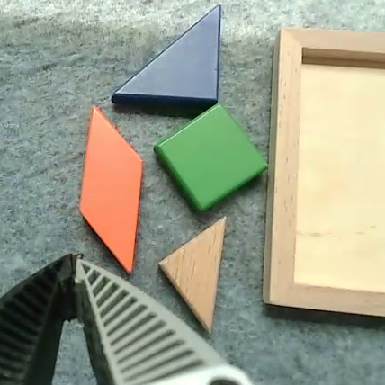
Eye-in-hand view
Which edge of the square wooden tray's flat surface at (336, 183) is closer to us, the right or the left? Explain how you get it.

Normal (right, down, forward): [0.17, -0.19, -0.97]
Result: left

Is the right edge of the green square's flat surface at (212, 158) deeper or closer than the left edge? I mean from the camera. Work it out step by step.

Normal (right, down, forward): [0.16, -0.19, -0.97]
Result: deeper

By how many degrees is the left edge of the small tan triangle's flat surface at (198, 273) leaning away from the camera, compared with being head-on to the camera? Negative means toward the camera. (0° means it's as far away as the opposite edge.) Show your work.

Normal (right, down, forward): [0.17, -0.19, -0.97]
Result: -10

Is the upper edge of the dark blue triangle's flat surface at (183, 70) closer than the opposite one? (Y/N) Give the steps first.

Normal (right, down, forward): [0.16, -0.19, -0.97]
Result: N

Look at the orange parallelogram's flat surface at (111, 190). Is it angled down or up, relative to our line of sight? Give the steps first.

Normal (right, down, forward): [0.14, -0.18, -0.97]
Result: up

